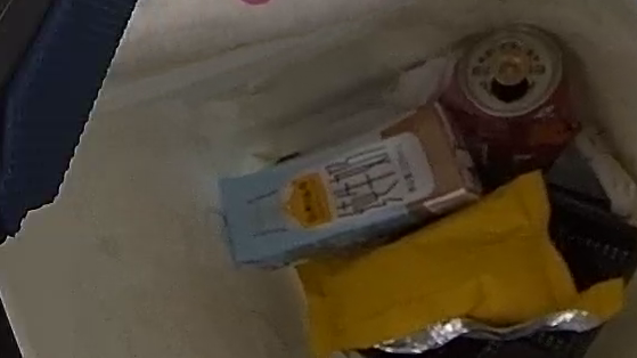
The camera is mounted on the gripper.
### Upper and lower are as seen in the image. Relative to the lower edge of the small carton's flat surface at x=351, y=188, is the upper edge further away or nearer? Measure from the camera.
further away

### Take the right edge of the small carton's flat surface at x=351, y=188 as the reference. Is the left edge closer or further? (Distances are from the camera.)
further

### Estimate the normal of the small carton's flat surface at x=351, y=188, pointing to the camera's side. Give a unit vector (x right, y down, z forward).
(-0.34, -0.22, -0.92)

